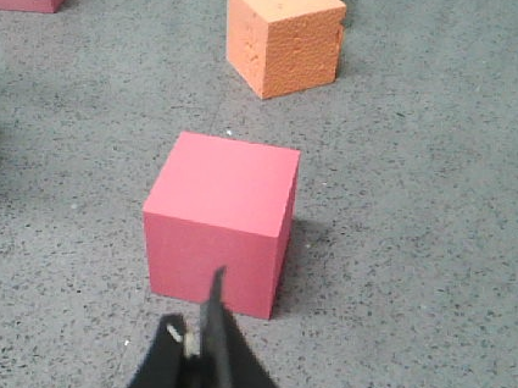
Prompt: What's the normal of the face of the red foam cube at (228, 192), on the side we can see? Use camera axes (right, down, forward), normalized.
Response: x=0.06, y=-0.73, z=-0.68

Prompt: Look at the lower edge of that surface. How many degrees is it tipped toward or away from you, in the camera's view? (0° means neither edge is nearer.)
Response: 47° toward

